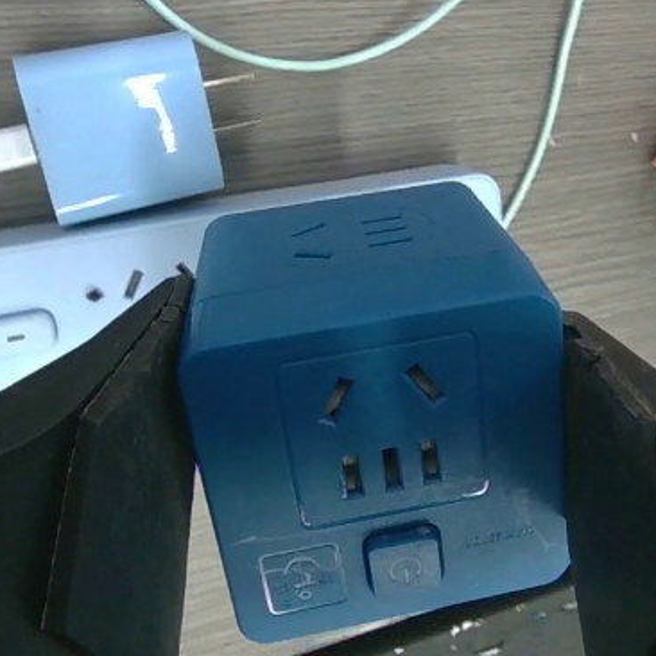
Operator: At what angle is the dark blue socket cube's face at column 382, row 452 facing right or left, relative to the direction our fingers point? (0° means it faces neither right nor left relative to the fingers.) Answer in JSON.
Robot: {"direction": "right", "degrees": 11}
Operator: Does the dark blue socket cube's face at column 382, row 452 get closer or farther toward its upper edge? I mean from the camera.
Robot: Closer.
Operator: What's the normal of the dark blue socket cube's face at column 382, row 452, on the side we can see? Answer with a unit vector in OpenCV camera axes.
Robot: (0.06, 0.33, -0.94)
